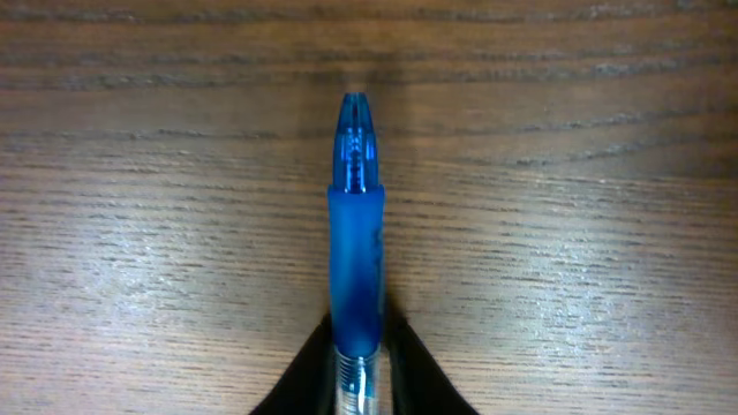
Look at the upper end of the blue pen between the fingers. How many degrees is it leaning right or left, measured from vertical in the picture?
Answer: left by 1°
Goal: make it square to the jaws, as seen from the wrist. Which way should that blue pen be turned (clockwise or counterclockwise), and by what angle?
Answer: turn it clockwise by 1°
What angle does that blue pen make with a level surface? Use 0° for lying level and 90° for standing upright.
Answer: 6°
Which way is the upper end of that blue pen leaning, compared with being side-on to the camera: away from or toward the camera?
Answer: toward the camera
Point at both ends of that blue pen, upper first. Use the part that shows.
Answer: (354, 93) and (360, 413)
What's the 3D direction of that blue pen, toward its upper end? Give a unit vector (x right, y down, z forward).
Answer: (0.00, -0.94, -0.35)
